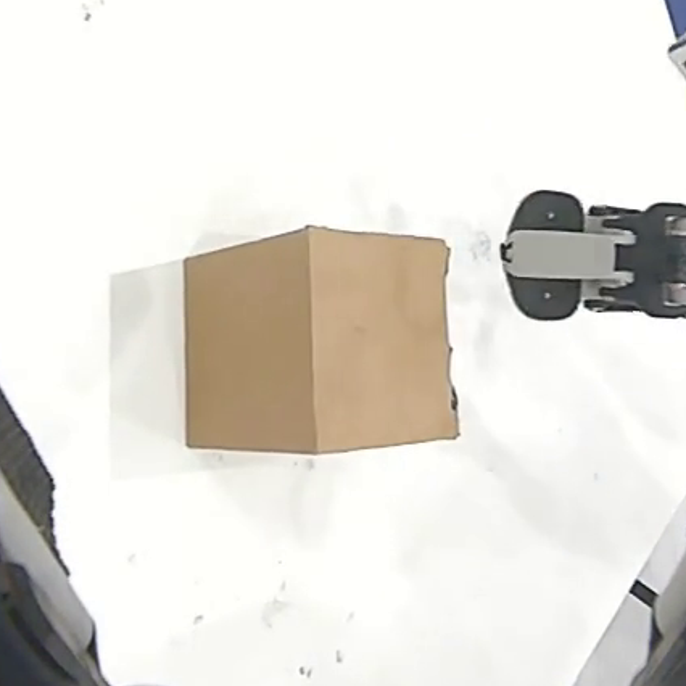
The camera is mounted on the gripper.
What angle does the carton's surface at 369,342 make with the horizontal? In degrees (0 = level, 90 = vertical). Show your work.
Normal (right, down, forward): [0.65, -0.03, -0.76]
Up: [0.69, -0.06, -0.72]
Result: 4°
